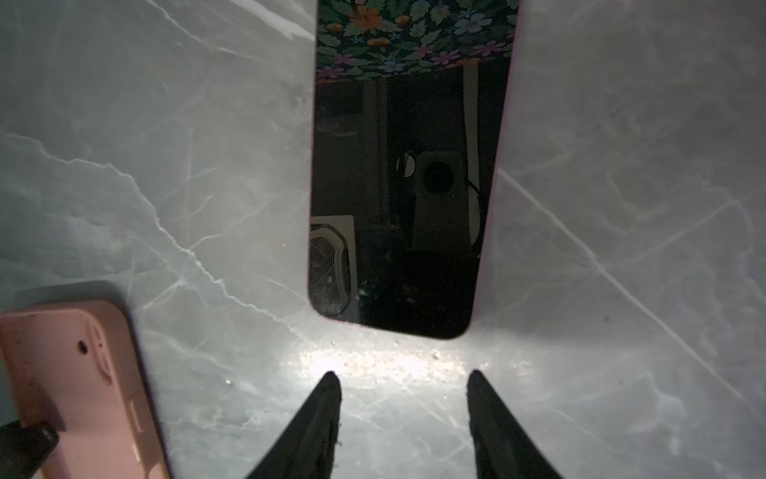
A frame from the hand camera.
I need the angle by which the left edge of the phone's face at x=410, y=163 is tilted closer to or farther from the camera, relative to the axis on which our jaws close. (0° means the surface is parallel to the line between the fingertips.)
Farther by 9 degrees.
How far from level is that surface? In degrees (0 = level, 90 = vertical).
3 degrees.
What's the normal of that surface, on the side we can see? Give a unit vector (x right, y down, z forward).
[-0.20, 0.16, -0.97]
